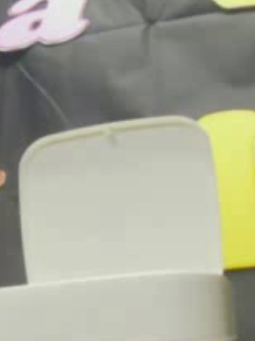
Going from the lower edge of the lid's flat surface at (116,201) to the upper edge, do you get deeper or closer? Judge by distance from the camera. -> deeper
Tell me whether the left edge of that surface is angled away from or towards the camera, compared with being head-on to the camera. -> away
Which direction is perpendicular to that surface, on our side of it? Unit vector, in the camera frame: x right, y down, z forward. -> x=-0.25, y=-0.31, z=-0.92
